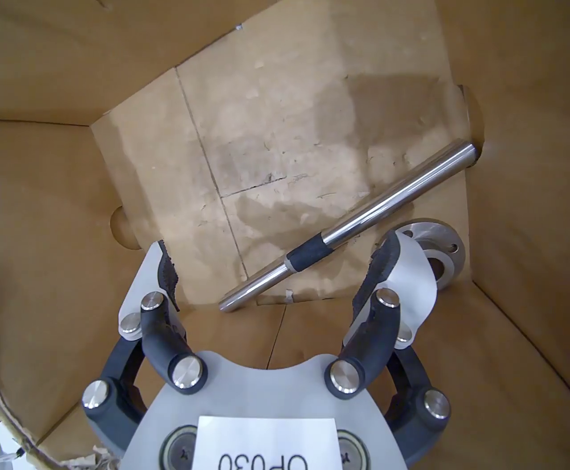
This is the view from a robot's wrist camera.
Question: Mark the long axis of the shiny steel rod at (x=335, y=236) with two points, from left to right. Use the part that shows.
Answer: (x=219, y=306) and (x=474, y=146)

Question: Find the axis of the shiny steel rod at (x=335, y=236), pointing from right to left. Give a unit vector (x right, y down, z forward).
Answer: [-0.76, 0.52, 0.39]

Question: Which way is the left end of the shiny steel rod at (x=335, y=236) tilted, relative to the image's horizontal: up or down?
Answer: Down

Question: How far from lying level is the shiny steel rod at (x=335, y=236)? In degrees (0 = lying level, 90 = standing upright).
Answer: 0 degrees

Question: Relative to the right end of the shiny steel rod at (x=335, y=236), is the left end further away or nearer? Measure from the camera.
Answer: Further away

